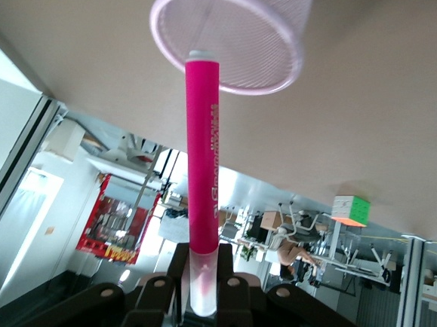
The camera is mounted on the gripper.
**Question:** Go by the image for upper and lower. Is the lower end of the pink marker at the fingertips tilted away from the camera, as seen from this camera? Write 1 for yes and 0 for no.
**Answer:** 1

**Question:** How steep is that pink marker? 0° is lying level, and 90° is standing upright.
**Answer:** 57°

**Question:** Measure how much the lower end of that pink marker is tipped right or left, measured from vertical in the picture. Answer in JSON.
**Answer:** {"direction": "right", "degrees": 1}

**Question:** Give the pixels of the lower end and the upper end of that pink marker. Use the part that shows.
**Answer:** (205, 316) and (200, 50)

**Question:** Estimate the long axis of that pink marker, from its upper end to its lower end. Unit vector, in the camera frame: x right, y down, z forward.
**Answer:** [0.01, 0.97, 0.25]

